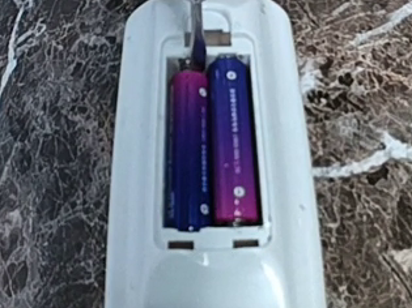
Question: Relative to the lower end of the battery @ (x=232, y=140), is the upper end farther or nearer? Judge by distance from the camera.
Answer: farther

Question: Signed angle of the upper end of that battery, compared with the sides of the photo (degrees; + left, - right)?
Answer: 4

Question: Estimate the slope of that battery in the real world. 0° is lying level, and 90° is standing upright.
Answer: 8°

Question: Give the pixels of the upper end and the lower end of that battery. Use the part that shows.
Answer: (x=226, y=55) and (x=238, y=226)

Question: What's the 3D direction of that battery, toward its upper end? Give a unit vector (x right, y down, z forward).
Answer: x=-0.04, y=-0.91, z=0.40

